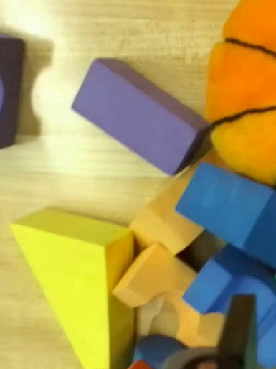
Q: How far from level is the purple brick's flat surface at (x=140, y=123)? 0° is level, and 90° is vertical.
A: 2°.
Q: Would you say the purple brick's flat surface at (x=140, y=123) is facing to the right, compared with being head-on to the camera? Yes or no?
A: No.
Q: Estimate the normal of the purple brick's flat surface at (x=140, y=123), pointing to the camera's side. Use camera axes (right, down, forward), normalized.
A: (-0.36, 0.20, -0.91)
